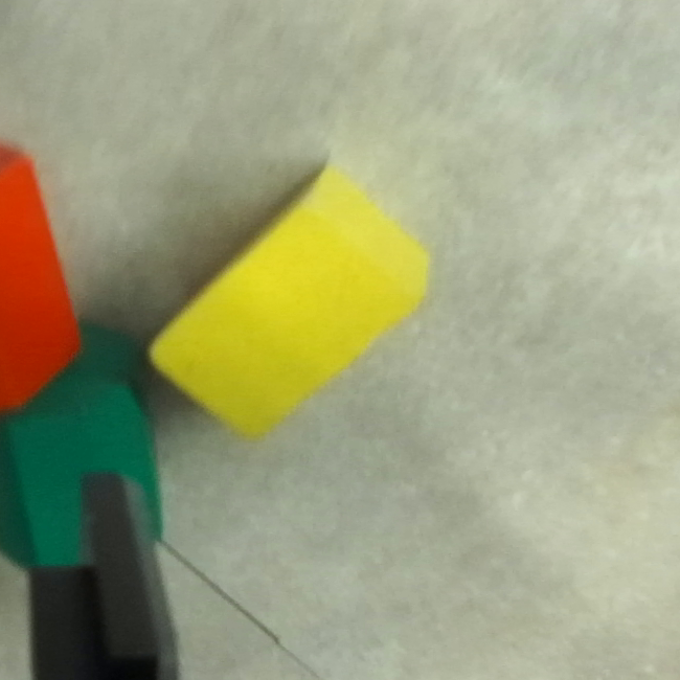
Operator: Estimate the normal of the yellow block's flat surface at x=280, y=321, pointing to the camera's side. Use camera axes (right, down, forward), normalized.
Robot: x=0.17, y=0.40, z=-0.90
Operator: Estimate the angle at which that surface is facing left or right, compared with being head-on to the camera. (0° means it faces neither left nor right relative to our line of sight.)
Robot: right by 8°
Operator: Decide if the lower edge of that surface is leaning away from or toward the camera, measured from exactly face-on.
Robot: away
